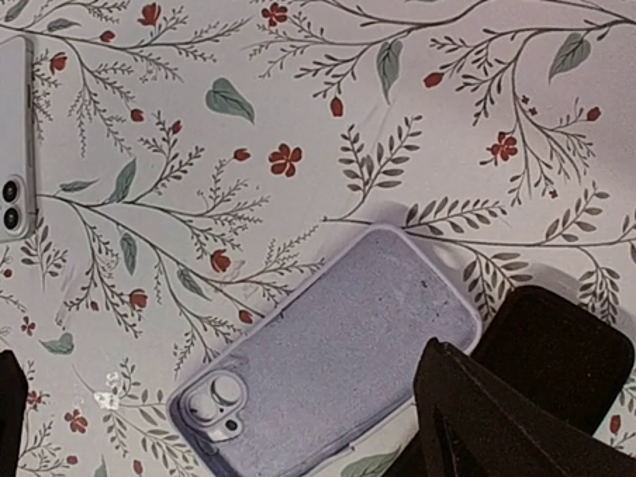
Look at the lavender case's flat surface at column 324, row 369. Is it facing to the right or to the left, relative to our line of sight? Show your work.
Normal (right, down, forward): x=-0.16, y=0.05, z=-0.99
Result: left
